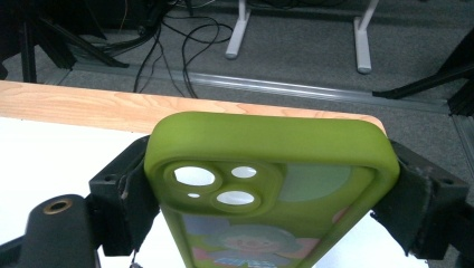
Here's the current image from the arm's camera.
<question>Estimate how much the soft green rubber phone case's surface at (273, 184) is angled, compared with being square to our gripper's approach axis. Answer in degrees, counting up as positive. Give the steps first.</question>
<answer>Normal (right, down, forward): (-0.02, 0.72, -0.70)
Fingers: (-0.01, -0.31, 0.95)
Result: -28</answer>
